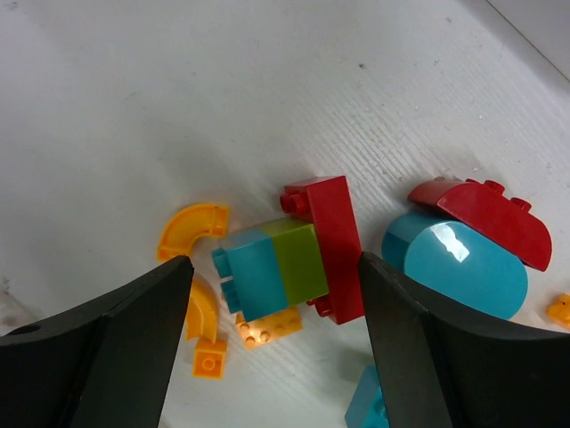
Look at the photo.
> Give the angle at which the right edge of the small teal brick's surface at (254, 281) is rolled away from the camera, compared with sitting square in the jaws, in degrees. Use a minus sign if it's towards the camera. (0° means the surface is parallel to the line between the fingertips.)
5
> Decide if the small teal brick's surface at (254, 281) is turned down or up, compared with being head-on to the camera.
down
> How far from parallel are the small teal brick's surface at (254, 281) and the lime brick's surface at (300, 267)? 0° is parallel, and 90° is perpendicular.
2°
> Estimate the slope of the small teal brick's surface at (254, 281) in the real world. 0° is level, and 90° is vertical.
1°
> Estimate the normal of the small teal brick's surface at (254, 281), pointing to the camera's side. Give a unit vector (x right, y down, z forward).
x=0.07, y=0.13, z=-0.99
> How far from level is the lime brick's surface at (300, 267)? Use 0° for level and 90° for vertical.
2°
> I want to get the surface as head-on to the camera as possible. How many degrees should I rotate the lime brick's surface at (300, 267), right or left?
turn it left by 9°
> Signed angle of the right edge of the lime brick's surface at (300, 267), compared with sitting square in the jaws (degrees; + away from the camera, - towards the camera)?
6
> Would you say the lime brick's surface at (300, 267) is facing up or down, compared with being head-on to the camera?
down
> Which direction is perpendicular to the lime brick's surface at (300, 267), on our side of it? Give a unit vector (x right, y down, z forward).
x=0.10, y=0.14, z=-0.98
